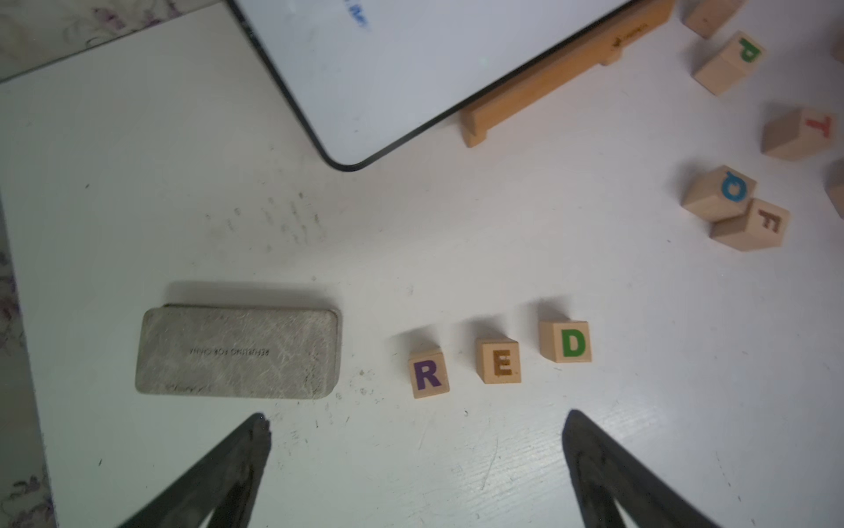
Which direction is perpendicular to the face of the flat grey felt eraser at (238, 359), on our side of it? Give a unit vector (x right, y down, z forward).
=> [-0.02, -0.15, -0.99]
